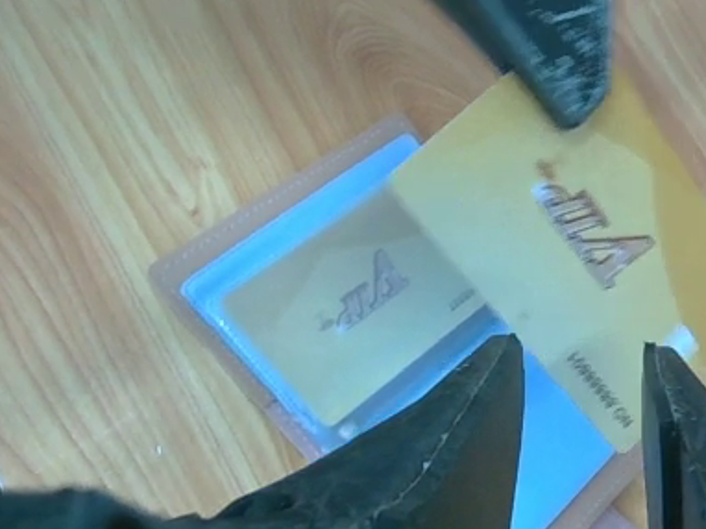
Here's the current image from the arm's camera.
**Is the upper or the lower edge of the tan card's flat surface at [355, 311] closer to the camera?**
the lower edge

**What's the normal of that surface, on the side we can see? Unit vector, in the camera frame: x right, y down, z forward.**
[0.06, -0.34, -0.94]

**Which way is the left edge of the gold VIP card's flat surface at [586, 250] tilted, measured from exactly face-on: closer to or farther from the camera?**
closer to the camera

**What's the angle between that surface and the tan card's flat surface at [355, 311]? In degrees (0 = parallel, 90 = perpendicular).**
30 degrees

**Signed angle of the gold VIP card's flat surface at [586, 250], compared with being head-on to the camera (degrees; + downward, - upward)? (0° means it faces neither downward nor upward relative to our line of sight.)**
9

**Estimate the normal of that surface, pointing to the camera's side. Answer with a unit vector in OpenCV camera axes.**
[0.22, 0.15, -0.96]

